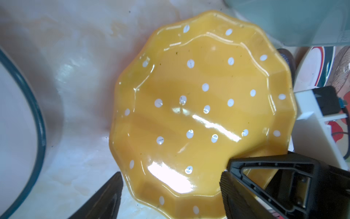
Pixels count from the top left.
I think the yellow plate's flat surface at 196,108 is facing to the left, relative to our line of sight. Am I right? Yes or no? No
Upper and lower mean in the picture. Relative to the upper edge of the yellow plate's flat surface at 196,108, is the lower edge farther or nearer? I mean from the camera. Farther
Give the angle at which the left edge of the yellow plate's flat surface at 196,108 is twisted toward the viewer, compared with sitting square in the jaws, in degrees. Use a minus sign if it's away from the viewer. 10
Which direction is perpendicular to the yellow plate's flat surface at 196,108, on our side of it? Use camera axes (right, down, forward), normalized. x=0.21, y=0.16, z=-0.96
